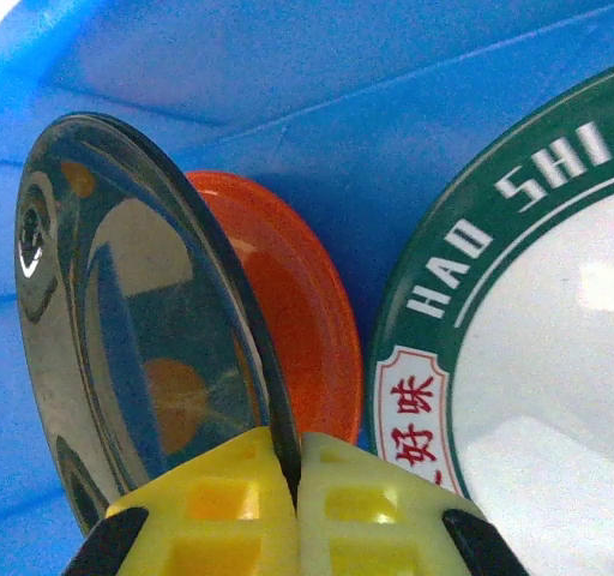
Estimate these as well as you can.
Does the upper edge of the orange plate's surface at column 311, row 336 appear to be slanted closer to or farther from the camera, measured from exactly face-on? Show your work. Normal (right, down, forward): [-0.61, 0.10, -0.78]
Result: closer to the camera
